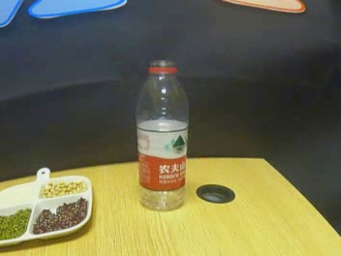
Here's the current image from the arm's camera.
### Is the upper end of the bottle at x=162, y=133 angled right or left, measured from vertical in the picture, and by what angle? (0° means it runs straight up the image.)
1 degree right

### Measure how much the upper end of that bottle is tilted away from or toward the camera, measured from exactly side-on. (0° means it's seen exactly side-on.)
5 degrees toward the camera

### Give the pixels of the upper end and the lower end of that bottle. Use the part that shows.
x=162, y=60 and x=160, y=209

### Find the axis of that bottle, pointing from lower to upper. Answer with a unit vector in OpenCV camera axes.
[0.03, -1.00, -0.06]

